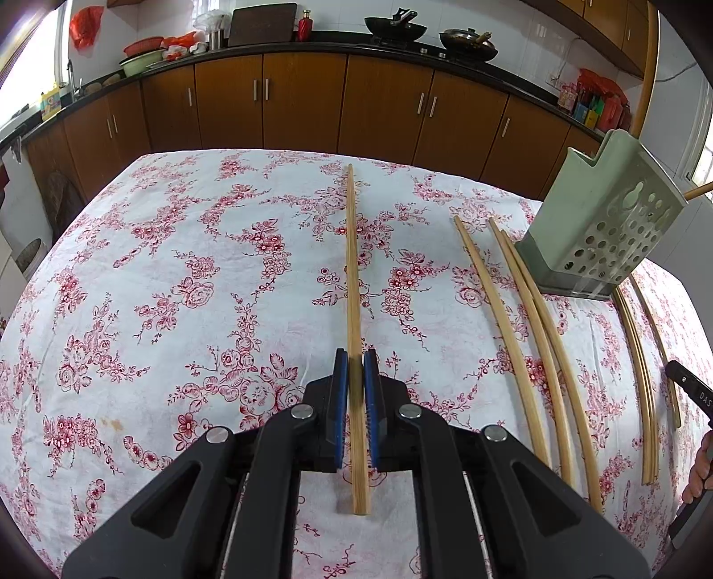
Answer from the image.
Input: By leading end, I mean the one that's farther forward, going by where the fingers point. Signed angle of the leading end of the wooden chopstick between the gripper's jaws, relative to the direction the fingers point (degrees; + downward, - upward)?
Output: -36
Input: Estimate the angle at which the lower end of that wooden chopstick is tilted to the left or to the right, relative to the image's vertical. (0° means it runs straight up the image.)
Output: 2 degrees to the right.
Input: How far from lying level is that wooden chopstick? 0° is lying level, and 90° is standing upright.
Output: 0 degrees.
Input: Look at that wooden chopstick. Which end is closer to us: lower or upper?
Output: The lower end.
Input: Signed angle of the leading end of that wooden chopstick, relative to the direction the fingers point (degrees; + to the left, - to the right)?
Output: 2
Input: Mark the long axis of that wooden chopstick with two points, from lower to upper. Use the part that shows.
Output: (360,514) and (349,163)
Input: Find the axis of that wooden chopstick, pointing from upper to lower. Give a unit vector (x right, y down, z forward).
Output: x=0.03, y=0.78, z=-0.62
